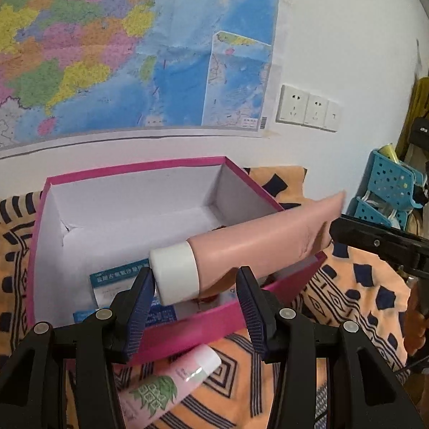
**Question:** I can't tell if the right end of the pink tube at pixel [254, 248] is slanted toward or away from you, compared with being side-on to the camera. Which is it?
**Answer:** away from me

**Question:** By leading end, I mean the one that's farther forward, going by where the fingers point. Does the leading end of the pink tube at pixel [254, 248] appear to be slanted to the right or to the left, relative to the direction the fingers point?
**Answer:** to the right

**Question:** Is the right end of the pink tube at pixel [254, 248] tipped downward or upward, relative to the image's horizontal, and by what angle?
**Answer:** 21° upward

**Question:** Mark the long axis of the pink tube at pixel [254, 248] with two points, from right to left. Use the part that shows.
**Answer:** [350, 207] and [154, 282]

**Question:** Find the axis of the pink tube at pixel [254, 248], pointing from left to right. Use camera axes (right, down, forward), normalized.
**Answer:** (0.90, -0.25, 0.34)

